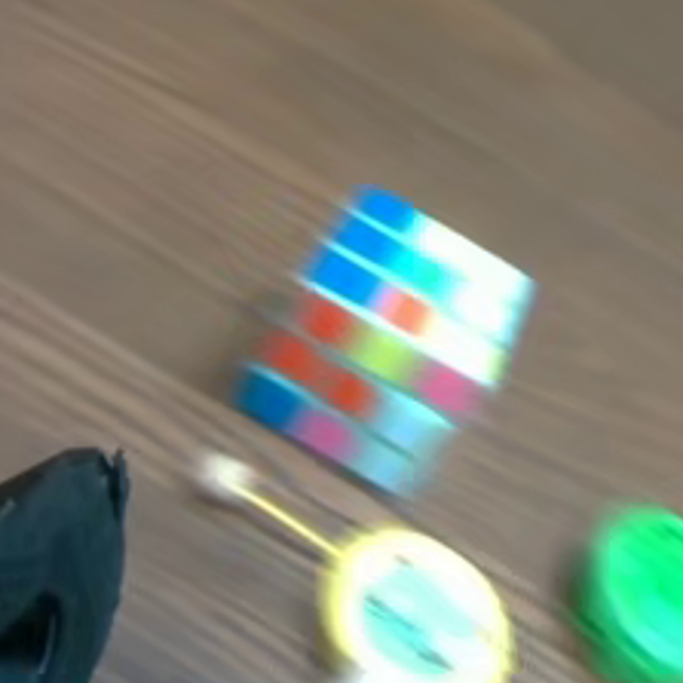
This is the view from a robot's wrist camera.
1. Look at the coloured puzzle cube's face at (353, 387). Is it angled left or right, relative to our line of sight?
Left.
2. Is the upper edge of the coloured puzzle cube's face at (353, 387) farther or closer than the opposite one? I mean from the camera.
Closer.
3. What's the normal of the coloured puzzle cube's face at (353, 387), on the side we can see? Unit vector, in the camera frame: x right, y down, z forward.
x=-0.39, y=0.58, z=-0.71
